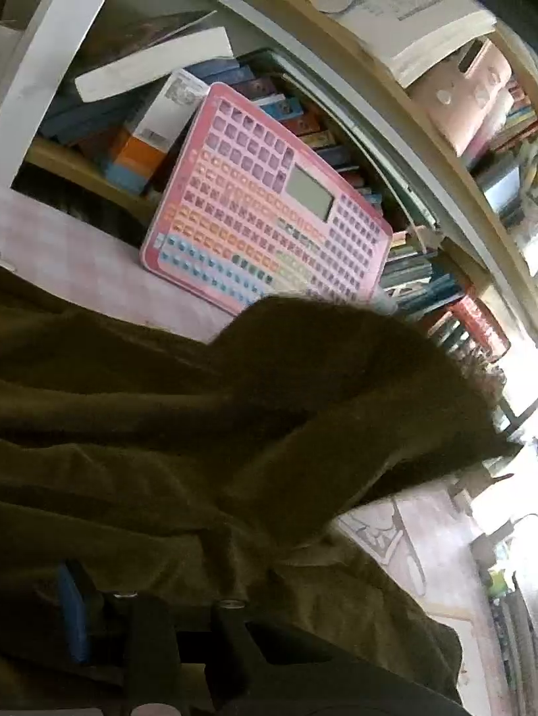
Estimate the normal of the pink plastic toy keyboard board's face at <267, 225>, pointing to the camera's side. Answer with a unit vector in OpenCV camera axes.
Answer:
[0.60, 0.28, -0.75]
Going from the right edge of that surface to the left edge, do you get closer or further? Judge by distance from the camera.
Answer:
Closer
